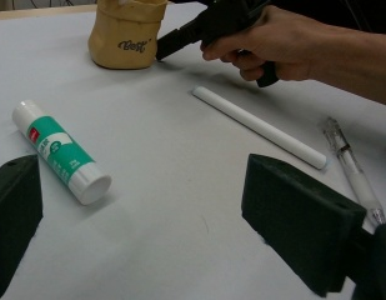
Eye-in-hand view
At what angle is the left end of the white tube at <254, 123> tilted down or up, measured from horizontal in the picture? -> 30 degrees up
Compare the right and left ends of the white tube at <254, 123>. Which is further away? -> the left end
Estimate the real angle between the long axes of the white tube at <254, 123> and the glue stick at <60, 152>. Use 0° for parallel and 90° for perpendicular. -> 2 degrees
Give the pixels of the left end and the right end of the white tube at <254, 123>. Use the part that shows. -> <194, 88> and <325, 165>
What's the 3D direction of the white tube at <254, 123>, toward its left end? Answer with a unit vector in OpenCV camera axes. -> x=-0.77, y=-0.57, z=0.29
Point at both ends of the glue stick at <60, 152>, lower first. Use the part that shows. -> <100, 198> and <18, 104>
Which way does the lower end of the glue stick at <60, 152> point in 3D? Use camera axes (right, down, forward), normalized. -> x=0.74, y=0.60, z=-0.30
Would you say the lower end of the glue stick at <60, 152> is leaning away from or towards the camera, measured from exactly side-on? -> towards the camera
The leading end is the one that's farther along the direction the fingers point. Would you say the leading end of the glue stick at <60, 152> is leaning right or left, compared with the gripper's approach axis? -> left
